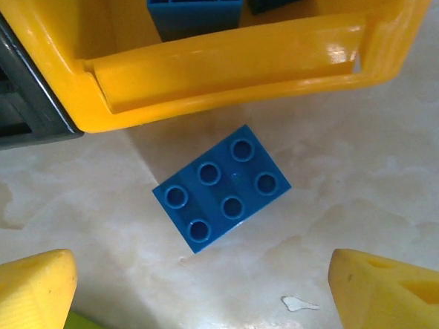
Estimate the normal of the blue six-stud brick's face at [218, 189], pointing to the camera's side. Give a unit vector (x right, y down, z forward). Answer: (0.02, -0.03, -1.00)
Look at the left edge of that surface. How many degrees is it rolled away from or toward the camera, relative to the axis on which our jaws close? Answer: Away by 3°.
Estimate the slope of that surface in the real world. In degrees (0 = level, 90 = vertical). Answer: 2°.
